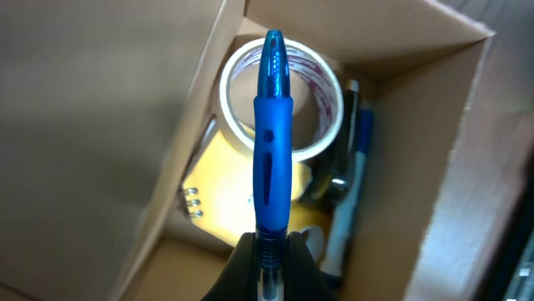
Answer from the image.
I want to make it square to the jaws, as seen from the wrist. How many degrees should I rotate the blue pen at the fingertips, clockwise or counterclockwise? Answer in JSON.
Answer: {"turn": "none", "degrees": 0}
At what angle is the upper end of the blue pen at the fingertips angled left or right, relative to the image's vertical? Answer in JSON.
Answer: {"direction": "right", "degrees": 1}
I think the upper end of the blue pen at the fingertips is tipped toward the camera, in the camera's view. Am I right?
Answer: yep
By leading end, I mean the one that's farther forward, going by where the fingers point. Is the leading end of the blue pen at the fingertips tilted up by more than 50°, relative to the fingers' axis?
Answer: yep
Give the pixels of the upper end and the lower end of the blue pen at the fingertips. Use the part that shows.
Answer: (x=275, y=30) and (x=270, y=299)
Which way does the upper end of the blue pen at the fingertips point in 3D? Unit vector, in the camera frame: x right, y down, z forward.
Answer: [0.02, -0.99, -0.15]
